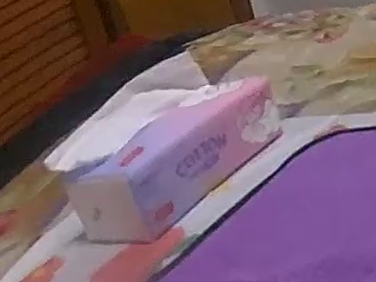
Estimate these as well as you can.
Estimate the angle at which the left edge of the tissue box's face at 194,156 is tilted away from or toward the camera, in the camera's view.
42 degrees toward the camera
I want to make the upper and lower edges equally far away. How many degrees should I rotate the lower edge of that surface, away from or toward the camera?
0 degrees
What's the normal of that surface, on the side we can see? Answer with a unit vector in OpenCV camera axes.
[0.66, -0.02, -0.75]
